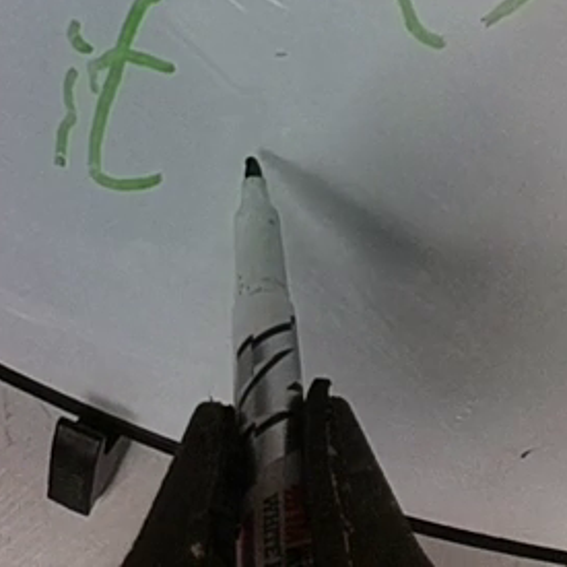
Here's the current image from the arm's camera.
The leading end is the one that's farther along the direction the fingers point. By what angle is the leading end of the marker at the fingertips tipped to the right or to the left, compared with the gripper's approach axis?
3 degrees left

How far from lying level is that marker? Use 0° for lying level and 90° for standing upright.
29 degrees

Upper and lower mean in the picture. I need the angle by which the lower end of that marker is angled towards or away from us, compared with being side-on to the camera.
45 degrees towards

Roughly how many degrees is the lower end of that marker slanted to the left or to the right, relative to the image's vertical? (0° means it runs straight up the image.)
4 degrees right

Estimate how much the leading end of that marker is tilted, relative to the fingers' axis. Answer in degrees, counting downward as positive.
0

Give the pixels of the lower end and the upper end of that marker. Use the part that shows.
(282, 565) and (253, 157)

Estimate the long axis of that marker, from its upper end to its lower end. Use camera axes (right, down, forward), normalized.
(0.07, 0.68, -0.73)

